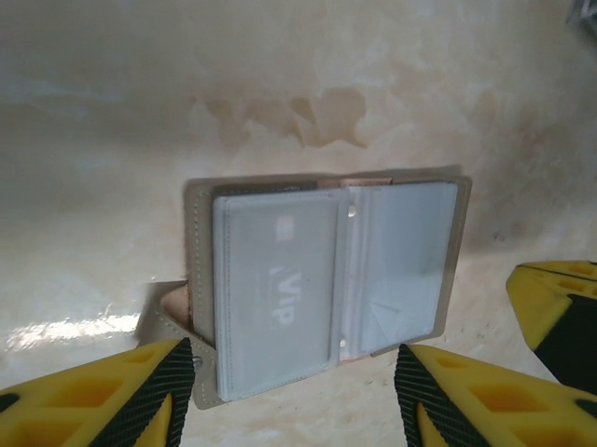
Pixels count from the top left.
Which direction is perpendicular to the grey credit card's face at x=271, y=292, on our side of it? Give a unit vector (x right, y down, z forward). x=0.49, y=0.21, z=-0.84
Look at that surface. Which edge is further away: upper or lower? The lower edge
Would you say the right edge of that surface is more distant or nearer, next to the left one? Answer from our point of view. More distant
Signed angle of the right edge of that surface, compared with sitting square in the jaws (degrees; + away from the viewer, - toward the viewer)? 29
